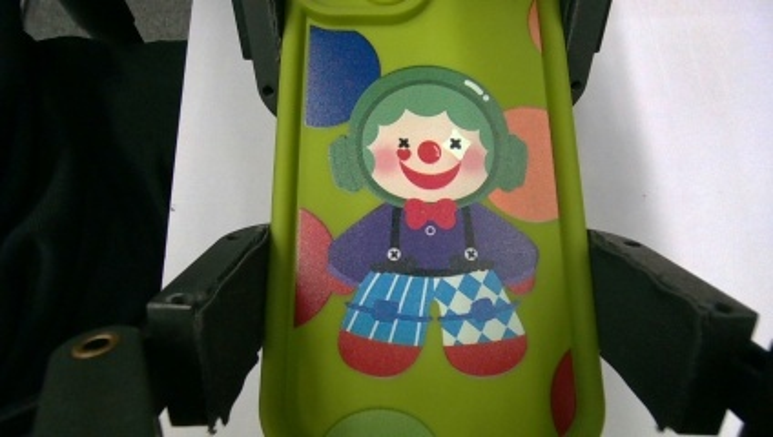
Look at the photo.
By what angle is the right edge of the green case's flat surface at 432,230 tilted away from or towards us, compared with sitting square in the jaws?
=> 0 degrees
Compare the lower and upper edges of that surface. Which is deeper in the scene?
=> upper
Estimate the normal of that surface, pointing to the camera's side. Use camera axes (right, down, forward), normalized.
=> x=0.00, y=-0.21, z=-0.98
